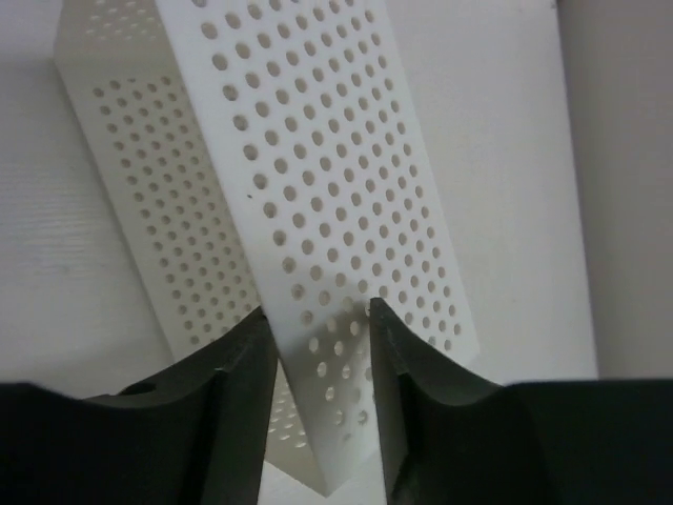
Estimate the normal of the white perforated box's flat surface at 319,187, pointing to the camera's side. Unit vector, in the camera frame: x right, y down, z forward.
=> (0.64, -0.05, -0.77)
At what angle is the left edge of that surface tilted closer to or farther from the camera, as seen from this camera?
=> 38° closer
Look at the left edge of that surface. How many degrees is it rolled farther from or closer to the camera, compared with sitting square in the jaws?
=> 41° closer
